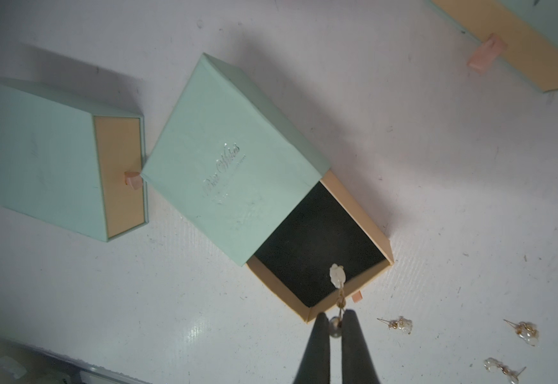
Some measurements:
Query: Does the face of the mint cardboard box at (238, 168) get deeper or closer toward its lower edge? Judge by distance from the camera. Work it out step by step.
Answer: Normal (right, down, forward): (-0.31, 0.28, -0.91)
Result: deeper
